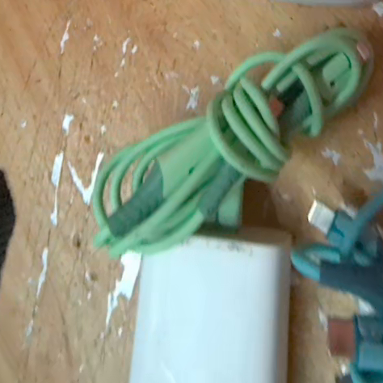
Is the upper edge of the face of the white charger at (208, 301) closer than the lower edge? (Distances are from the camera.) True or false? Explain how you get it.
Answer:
Normal (right, down, forward): (-0.30, 0.12, -0.95)
Result: True.
